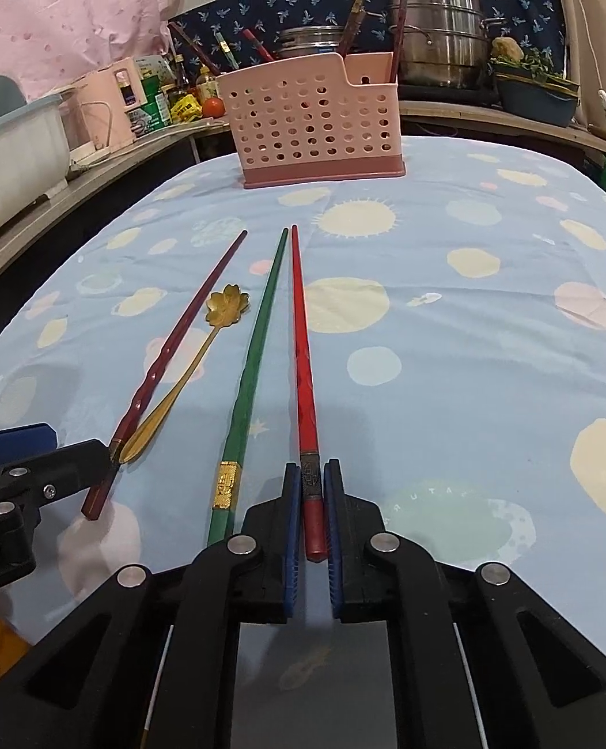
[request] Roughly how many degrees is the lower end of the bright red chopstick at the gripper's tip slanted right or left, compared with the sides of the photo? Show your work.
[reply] Ends: lower (317, 562); upper (294, 225)
Result: 4 deg right
